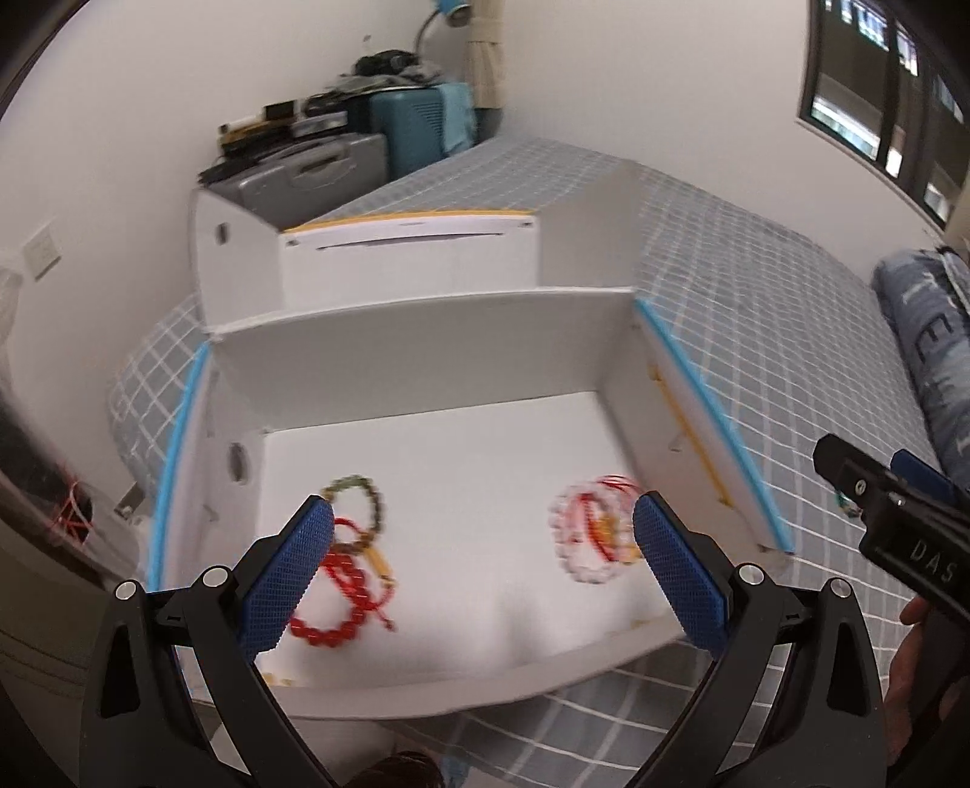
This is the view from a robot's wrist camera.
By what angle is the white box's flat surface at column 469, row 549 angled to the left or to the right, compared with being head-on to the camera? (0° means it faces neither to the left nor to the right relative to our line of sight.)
2 degrees right
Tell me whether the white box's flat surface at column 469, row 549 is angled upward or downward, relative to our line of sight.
up
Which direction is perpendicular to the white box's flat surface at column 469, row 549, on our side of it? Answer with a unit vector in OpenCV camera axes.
x=0.07, y=-0.64, z=-0.76
